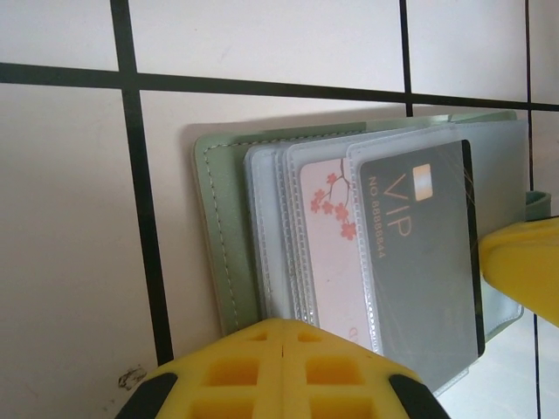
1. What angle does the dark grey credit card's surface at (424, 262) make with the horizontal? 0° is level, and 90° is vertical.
0°
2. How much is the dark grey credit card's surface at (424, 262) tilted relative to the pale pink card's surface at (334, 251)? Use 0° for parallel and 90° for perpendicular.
4°
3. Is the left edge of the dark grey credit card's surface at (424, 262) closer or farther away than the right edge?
closer
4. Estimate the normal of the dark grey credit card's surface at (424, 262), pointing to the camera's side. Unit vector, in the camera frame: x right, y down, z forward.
x=0.53, y=0.03, z=-0.85
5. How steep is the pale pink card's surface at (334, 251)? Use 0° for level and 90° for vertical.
4°
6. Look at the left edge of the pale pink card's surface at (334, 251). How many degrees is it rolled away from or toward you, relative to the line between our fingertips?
toward me by 29°
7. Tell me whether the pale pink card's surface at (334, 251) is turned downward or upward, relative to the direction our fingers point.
upward
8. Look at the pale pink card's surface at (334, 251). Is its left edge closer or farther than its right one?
closer
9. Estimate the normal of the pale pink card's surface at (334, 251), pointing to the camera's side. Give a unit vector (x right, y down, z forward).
x=0.48, y=0.06, z=-0.88
